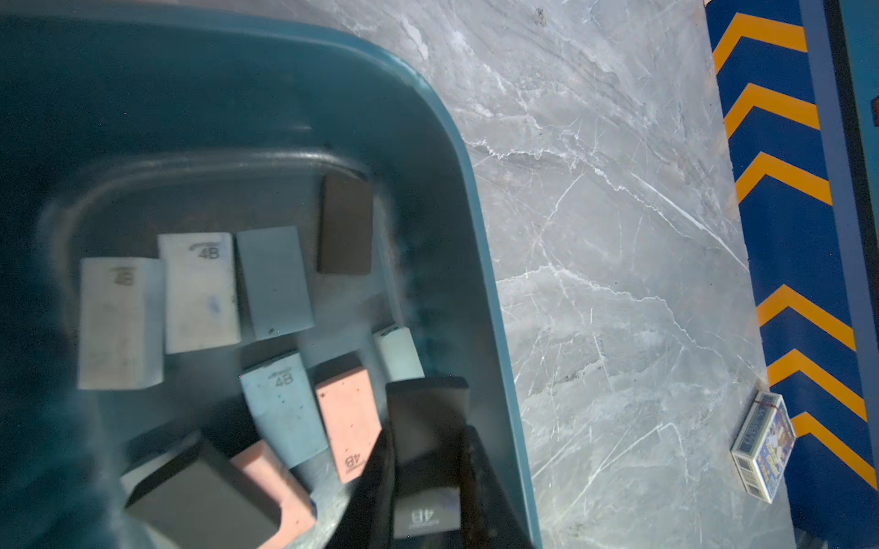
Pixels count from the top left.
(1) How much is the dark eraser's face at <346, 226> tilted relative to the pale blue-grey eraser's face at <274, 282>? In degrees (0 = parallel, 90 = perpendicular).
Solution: 1°
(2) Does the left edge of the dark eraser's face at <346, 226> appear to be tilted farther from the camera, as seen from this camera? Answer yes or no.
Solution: no
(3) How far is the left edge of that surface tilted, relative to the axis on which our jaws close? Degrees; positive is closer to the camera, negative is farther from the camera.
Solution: 24
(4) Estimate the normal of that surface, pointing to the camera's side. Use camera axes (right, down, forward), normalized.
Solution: (0.44, -0.04, -0.90)
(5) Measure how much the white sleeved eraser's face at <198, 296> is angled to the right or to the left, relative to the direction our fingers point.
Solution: right by 29°
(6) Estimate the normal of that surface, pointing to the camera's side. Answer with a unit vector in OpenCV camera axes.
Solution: (0.47, -0.01, -0.88)
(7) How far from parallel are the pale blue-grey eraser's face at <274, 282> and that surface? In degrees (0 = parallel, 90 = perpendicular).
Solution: 1°
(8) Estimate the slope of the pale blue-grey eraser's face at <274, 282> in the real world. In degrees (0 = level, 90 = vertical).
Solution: 1°
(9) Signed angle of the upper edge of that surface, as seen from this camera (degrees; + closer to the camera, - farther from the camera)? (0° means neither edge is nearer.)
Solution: 0
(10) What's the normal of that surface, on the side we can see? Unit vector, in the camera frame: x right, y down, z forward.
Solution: (0.45, -0.02, -0.89)
